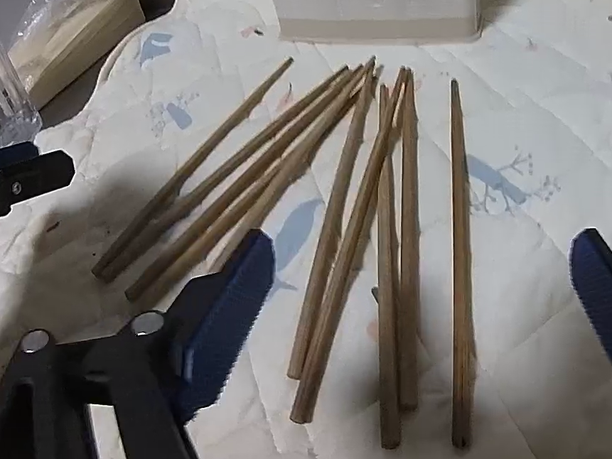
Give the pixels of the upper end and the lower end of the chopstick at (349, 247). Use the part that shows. (404, 69) and (299, 423)
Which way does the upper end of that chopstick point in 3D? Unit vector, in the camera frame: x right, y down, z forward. [0.32, -0.82, 0.48]
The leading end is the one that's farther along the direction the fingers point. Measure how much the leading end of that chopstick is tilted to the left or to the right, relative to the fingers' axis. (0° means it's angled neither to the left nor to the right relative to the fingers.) 10° right
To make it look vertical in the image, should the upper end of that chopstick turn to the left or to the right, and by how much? turn it 17° left
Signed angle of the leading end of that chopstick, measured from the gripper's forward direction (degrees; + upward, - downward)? 27
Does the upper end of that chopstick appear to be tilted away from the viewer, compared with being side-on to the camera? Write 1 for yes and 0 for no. 1
